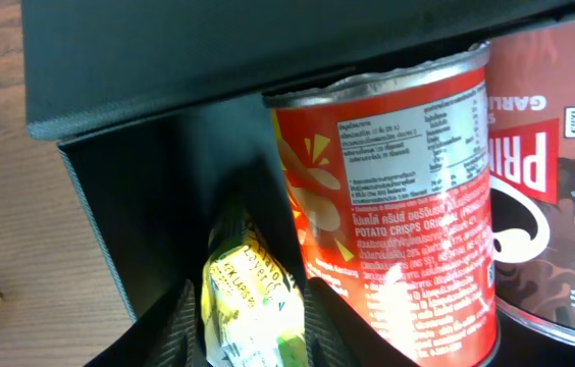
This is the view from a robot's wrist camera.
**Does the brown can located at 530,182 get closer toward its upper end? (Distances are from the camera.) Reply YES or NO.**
YES

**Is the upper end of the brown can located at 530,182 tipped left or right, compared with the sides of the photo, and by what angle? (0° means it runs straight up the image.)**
left by 2°

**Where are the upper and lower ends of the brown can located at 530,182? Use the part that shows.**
527,31 and 535,334

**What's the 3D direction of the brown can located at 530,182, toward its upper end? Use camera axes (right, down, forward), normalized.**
[-0.21, -0.94, -0.28]

